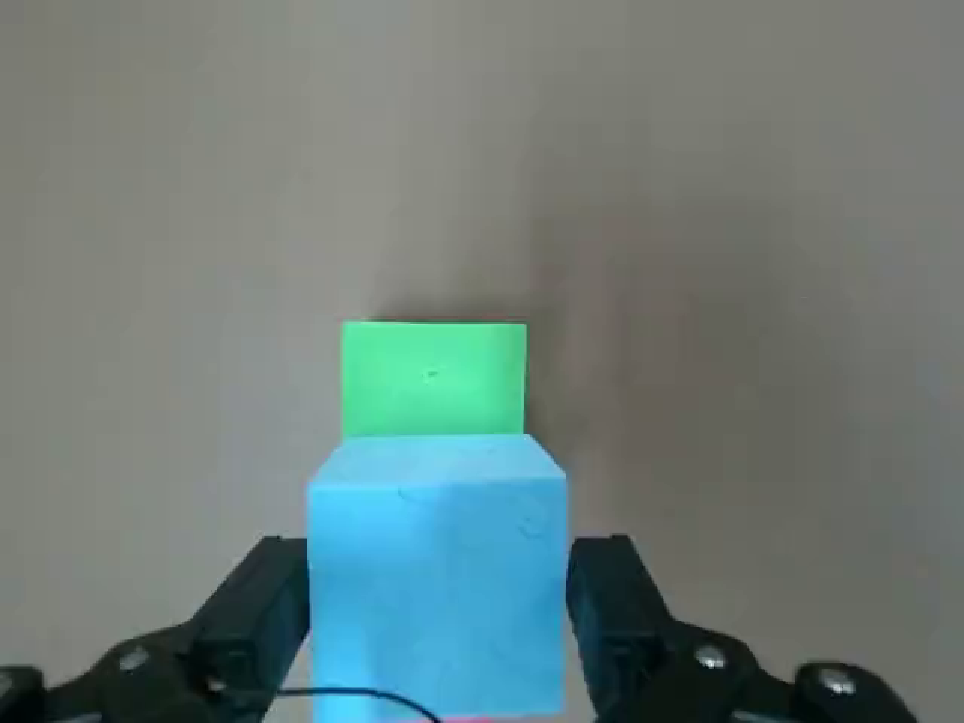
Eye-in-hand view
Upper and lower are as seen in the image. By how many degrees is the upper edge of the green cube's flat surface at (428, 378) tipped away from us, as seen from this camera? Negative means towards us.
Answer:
-3
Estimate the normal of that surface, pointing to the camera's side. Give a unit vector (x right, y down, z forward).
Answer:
[0.02, 0.03, -1.00]
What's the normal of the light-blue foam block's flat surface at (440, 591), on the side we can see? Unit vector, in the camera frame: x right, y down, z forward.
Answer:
[0.07, 0.01, -1.00]
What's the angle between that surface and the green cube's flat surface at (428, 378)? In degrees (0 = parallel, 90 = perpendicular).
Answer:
3 degrees.
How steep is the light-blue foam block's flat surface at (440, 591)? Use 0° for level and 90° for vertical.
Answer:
4 degrees.
